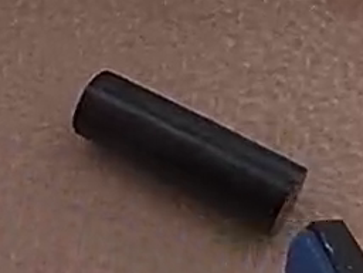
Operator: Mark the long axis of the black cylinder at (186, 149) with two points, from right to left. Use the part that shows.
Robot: (290, 205) and (82, 93)
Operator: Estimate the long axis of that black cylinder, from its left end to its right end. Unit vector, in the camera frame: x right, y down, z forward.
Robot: [0.85, 0.45, -0.28]
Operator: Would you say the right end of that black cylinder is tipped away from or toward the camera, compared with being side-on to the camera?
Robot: Toward.
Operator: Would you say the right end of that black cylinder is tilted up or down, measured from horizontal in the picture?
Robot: Down.
